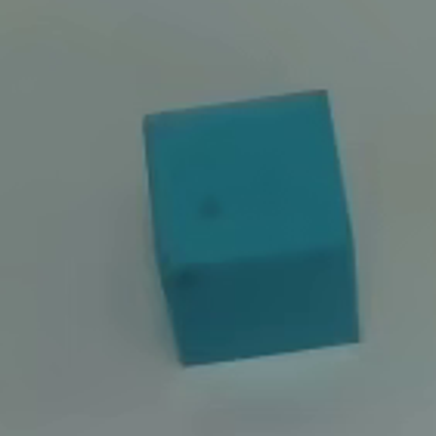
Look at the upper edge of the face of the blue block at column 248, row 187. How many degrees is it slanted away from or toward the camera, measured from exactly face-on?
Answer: Away by 33 degrees
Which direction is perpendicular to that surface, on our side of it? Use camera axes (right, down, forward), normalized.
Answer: [-0.08, -0.53, -0.84]
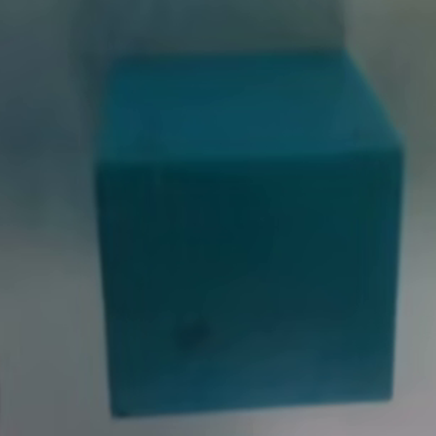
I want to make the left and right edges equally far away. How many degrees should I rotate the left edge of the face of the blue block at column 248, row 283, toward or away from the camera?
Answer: Turn it away from the camera by 6 degrees
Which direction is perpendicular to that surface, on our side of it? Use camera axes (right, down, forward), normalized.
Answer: [0.06, 0.44, -0.89]
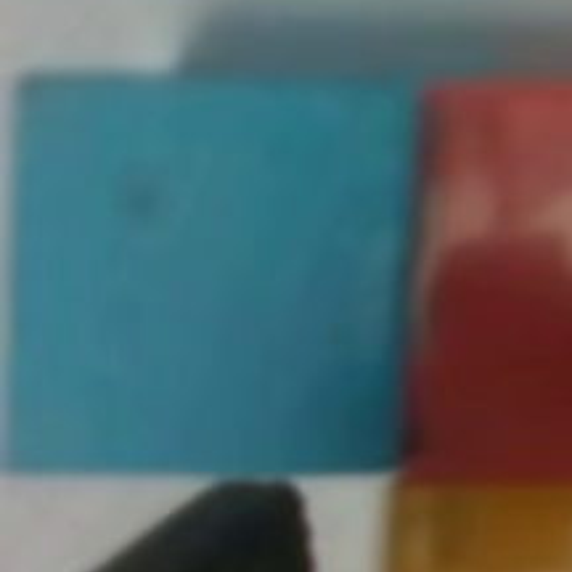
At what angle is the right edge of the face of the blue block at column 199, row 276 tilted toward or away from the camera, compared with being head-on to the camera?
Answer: Toward by 15 degrees
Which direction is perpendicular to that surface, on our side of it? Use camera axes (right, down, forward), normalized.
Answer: [-0.21, 0.10, -0.97]
